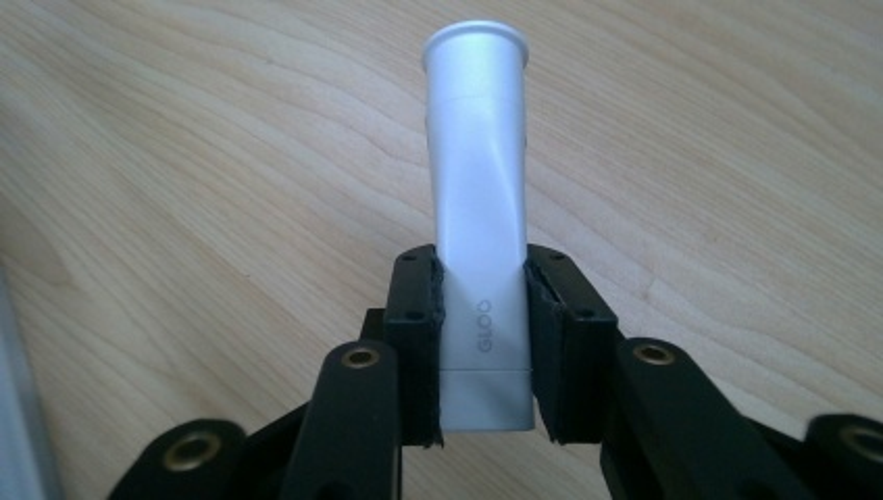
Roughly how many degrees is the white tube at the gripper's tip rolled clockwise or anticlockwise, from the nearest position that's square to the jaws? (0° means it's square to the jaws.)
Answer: 3° anticlockwise
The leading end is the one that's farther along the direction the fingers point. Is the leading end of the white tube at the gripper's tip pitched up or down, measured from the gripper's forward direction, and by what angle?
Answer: 64° up
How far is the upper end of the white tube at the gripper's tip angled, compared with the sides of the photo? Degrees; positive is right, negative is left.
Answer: -3
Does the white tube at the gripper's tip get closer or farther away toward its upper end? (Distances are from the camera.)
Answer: Farther away
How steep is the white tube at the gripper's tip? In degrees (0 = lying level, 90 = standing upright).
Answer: 12°
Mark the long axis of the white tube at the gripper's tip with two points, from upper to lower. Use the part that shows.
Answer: (x=470, y=21) and (x=490, y=430)
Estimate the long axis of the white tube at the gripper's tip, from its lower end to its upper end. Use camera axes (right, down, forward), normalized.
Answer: x=-0.04, y=-0.99, z=0.14
